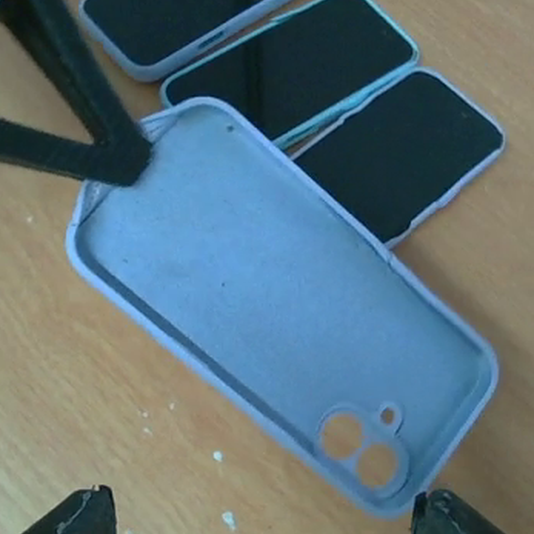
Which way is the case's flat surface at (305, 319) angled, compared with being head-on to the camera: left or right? right
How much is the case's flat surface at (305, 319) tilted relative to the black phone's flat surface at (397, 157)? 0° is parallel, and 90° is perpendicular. 19 degrees
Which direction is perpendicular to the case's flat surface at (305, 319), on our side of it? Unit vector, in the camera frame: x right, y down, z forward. x=0.18, y=-0.12, z=-0.98
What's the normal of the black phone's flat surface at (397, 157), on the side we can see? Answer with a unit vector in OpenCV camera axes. x=0.03, y=-0.41, z=-0.91
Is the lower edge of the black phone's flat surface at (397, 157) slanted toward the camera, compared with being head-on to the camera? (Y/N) Y
